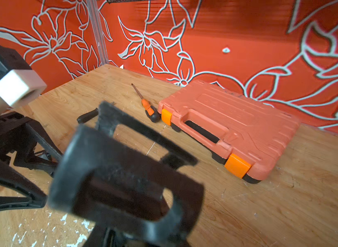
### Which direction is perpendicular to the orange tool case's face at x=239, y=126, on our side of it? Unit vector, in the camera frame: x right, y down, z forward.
(0.05, -0.73, -0.68)

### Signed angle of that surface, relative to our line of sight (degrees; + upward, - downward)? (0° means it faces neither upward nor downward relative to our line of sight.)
50

